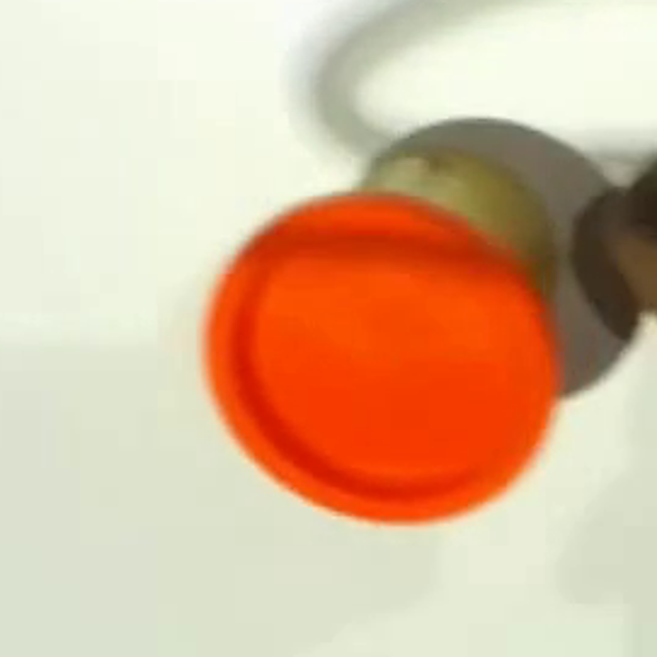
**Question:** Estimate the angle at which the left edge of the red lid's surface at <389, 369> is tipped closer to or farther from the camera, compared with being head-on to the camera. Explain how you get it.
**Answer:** Normal (right, down, forward): [-0.27, 0.40, -0.88]
Result: 15 degrees farther from the camera

